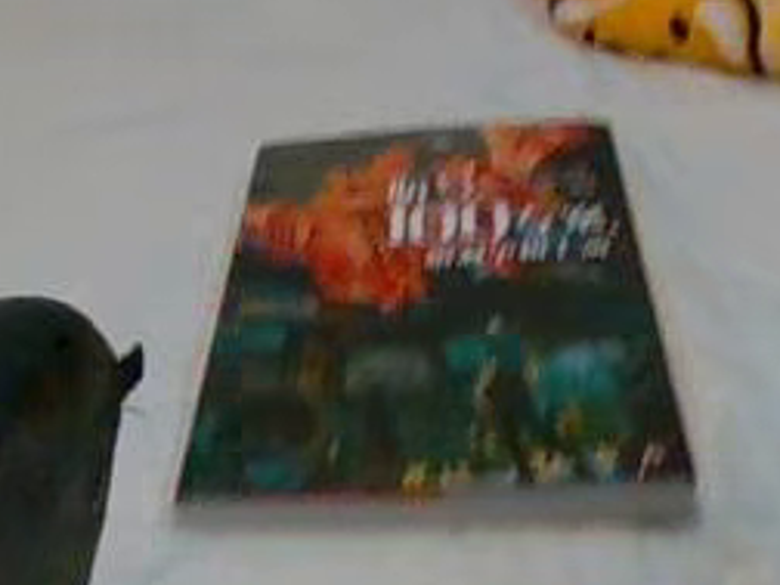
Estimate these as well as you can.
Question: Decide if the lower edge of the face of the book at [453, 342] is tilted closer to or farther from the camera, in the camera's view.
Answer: closer

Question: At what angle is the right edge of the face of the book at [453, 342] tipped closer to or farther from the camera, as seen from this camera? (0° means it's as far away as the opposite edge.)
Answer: 6 degrees closer

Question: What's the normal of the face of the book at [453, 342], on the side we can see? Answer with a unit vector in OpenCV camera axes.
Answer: [-0.09, -0.81, -0.58]

